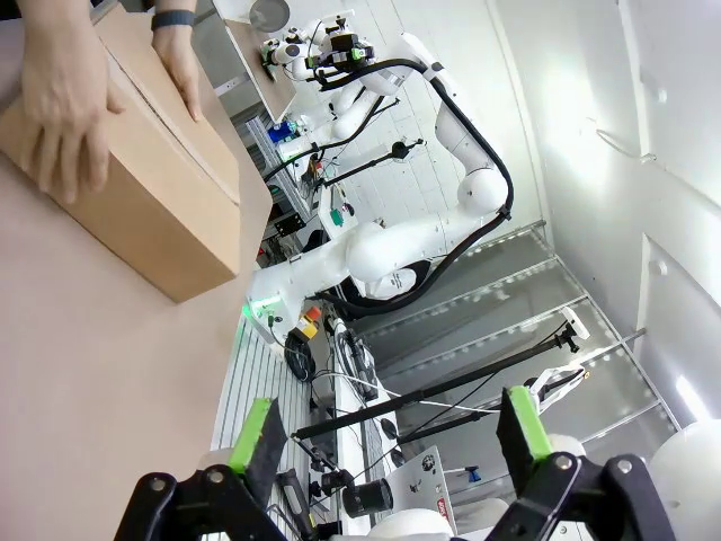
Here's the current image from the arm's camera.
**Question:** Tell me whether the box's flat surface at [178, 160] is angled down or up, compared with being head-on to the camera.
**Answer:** up

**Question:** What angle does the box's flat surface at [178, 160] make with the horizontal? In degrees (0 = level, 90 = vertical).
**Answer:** 2°

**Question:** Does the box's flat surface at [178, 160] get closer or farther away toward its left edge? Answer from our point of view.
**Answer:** closer

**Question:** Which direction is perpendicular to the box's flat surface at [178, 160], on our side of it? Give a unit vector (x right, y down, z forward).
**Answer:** (0.91, -0.40, -0.16)

